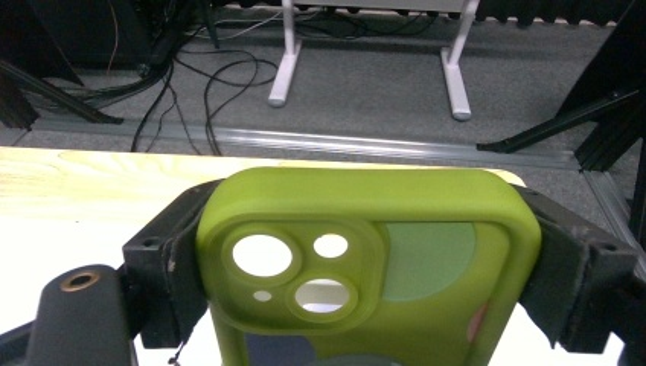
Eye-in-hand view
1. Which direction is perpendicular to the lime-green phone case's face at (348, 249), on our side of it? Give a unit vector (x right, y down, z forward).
[0.01, 0.44, -0.90]
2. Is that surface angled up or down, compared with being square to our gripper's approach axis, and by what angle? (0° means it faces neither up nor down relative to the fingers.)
Down by 8 degrees
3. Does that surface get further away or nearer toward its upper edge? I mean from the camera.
Nearer
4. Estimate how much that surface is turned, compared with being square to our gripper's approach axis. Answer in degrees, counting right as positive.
0
